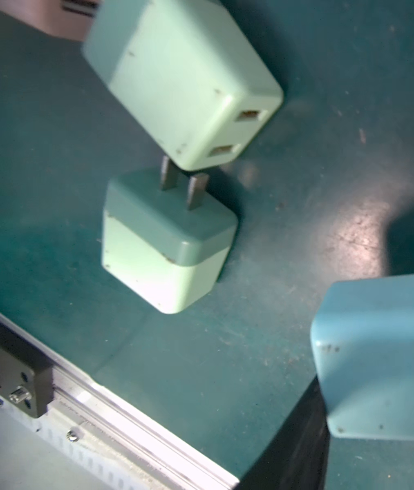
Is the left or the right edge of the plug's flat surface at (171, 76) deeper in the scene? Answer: left
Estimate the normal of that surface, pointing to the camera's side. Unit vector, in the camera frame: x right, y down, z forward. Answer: x=-0.66, y=0.39, z=-0.64
